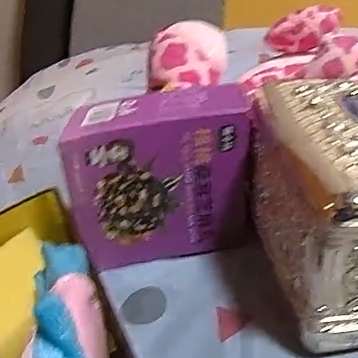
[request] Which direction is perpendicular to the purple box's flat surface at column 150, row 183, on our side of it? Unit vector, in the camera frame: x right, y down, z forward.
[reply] x=0.02, y=0.45, z=-0.89
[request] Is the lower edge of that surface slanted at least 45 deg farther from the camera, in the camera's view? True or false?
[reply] False
